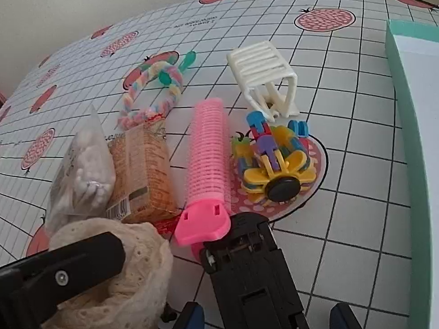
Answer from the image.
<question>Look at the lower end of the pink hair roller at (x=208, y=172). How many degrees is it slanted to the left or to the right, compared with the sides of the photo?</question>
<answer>left by 3°</answer>
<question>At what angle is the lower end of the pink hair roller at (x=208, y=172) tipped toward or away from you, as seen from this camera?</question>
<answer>toward by 41°</answer>
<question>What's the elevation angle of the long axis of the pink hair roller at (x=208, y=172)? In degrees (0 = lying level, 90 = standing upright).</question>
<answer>2°</answer>
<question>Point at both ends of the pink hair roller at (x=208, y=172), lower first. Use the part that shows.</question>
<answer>(x=205, y=247) and (x=213, y=97)</answer>
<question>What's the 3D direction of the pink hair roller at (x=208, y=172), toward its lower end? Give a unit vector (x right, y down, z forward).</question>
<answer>[-0.01, 0.77, -0.63]</answer>
